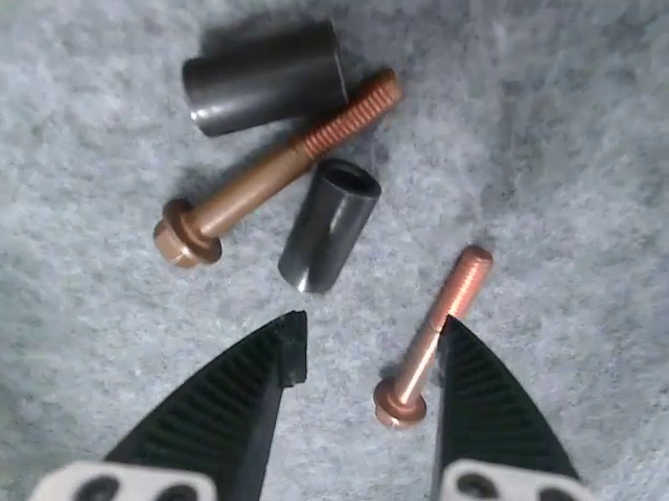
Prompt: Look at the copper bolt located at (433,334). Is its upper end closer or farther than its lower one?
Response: Closer.

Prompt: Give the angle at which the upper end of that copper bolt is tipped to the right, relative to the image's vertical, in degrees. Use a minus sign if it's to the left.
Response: 28

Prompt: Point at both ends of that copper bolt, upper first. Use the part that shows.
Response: (480,247) and (384,425)

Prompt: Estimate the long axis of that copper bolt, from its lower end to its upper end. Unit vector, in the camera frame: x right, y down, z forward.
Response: (0.30, -0.82, -0.48)

